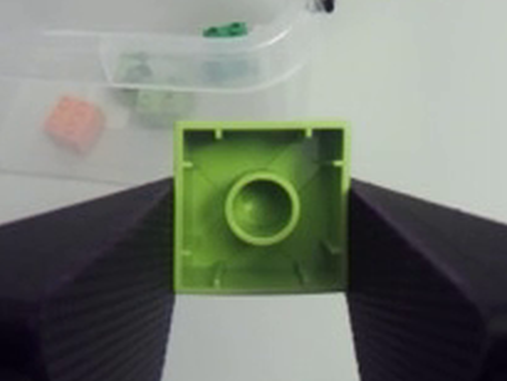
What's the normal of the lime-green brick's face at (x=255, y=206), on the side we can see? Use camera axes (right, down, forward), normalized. (0.02, -0.01, -1.00)
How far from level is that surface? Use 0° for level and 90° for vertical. 26 degrees.
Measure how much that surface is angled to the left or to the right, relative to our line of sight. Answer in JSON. {"direction": "right", "degrees": 2}
